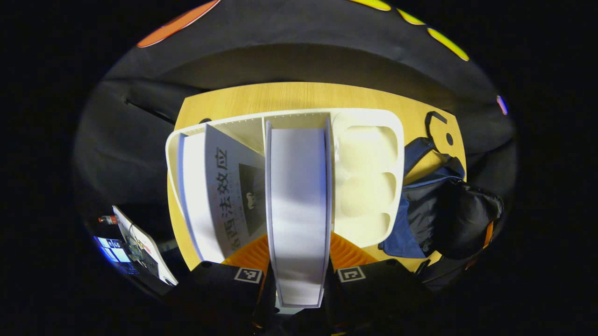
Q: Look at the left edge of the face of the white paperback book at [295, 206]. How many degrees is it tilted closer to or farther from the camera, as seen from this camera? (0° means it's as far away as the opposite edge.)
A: farther by 1 degree
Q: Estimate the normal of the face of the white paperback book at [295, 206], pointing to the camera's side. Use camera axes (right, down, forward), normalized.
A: x=0.01, y=-0.11, z=-0.99
